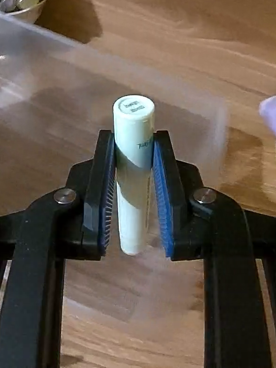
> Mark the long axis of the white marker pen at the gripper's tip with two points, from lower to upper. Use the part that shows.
(134, 254) and (134, 95)
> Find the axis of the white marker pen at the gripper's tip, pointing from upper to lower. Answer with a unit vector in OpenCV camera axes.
[-0.01, 0.71, 0.70]
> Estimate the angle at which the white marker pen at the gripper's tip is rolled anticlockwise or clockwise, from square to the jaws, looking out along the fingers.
1° anticlockwise
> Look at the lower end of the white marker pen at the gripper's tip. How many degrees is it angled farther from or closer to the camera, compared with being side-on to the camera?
47° farther
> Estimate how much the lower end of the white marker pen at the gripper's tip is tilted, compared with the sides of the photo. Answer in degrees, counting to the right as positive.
0
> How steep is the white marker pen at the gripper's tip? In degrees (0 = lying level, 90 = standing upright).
68°
